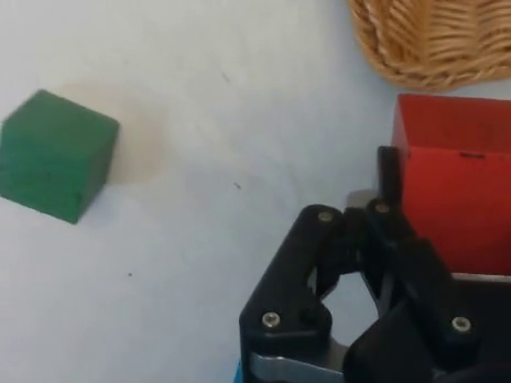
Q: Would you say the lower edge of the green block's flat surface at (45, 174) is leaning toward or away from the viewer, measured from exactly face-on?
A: Away from the viewer
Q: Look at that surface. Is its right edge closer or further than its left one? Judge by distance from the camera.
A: Closer
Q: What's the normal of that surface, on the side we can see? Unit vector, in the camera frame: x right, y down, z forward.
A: x=-0.15, y=0.53, z=-0.84
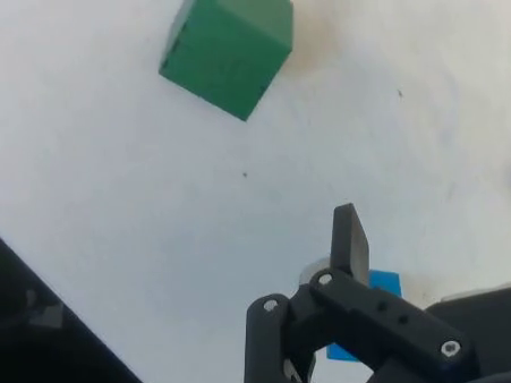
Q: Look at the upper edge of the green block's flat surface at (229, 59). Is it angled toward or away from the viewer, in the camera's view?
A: Toward the viewer
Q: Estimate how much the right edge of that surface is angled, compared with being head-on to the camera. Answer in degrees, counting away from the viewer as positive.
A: -6
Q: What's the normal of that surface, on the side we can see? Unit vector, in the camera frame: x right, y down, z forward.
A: x=-0.06, y=0.65, z=-0.76
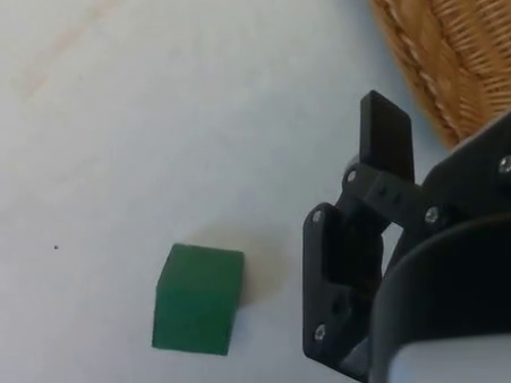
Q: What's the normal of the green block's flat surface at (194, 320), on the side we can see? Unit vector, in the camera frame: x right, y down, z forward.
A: x=-0.06, y=0.45, z=-0.89
